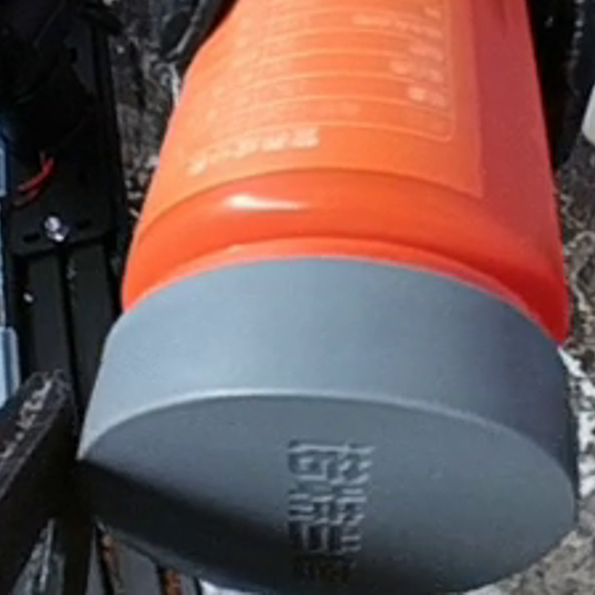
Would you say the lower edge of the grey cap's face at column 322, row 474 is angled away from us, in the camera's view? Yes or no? yes
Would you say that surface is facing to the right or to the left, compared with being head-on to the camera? left
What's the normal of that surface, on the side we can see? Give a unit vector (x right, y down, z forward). (-0.10, 0.74, -0.67)
